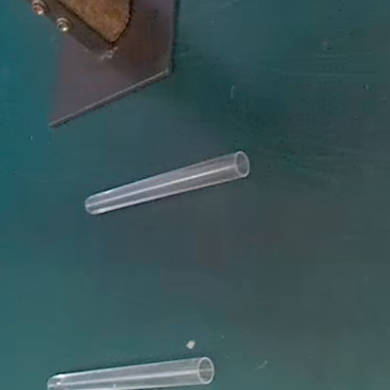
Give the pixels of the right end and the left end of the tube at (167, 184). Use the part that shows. (248, 162) and (84, 207)
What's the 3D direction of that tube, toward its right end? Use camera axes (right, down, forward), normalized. x=0.74, y=-0.18, z=-0.64
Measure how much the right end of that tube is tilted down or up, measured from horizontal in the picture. 15° up
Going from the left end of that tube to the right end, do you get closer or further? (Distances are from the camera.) closer
